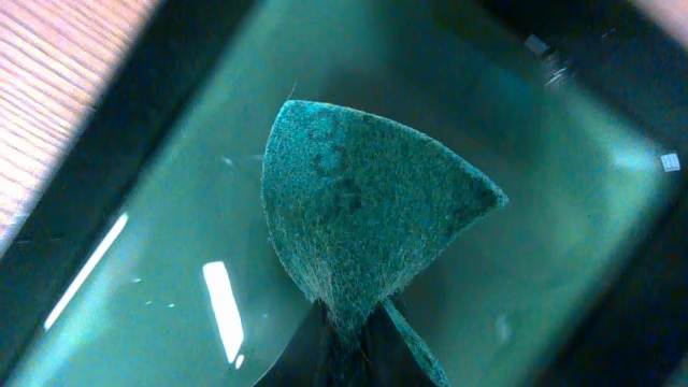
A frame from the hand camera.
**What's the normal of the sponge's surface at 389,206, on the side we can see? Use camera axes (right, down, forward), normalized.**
[0.08, -0.12, -0.99]

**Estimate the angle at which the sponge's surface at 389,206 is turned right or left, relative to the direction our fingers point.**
Right by 6°

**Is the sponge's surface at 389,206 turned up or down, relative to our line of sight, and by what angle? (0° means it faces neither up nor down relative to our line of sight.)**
Up by 5°

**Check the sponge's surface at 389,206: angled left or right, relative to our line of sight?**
Right

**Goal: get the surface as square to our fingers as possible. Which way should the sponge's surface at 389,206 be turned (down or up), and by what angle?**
Turn it down by 33°

